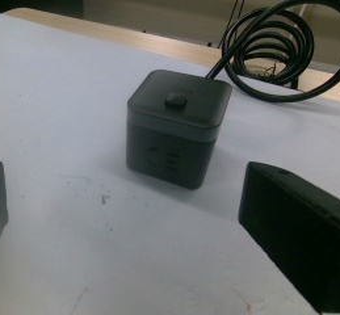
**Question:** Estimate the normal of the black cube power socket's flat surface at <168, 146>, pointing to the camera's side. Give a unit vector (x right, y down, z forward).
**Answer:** x=-0.28, y=0.62, z=-0.73

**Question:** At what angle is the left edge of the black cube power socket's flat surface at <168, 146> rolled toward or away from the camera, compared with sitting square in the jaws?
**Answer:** 27° away

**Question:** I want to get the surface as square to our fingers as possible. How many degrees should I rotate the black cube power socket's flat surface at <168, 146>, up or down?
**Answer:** Turn it 27° up

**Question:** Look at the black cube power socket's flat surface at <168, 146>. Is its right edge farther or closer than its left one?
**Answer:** Closer

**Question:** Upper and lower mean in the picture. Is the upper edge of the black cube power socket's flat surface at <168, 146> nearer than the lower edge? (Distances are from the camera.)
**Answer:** Yes

